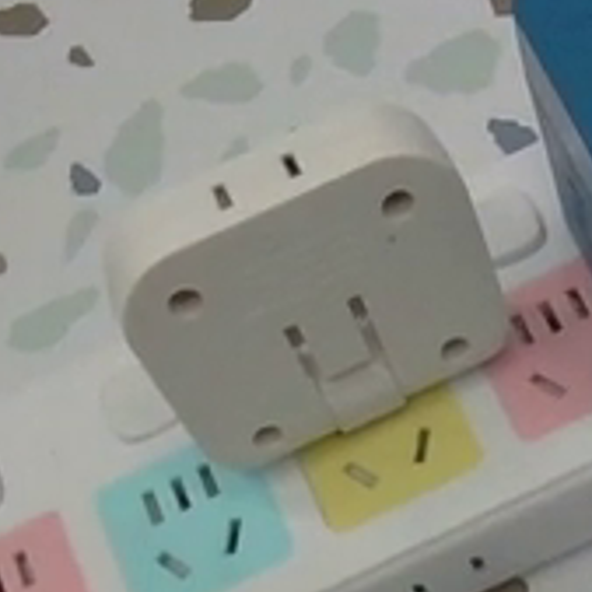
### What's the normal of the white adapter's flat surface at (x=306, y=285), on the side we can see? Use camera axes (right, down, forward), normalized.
[0.26, 0.59, -0.77]

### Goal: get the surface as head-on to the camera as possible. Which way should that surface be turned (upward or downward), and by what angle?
turn it 37° up

